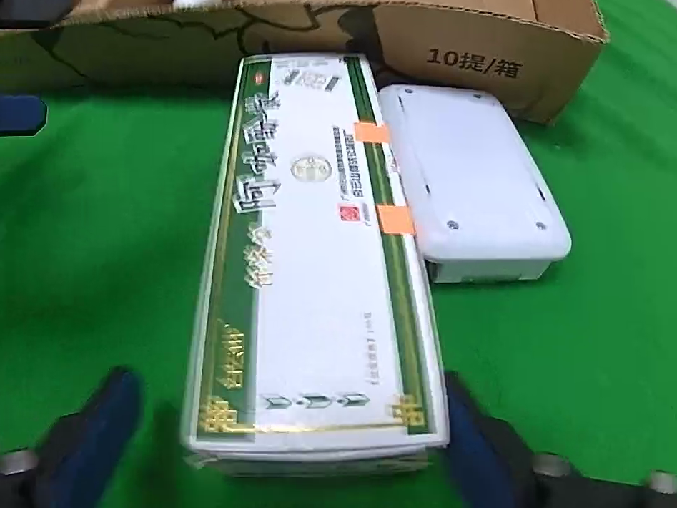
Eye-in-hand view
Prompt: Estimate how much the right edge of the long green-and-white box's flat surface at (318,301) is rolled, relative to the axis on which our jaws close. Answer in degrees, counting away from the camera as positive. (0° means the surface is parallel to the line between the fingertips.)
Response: -4

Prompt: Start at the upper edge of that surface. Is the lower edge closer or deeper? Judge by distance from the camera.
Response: Closer.

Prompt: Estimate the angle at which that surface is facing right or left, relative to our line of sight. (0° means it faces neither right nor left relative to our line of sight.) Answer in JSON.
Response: {"direction": "right", "degrees": 1}

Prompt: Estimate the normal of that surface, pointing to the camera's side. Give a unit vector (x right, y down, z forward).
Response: x=0.05, y=-0.58, z=-0.81

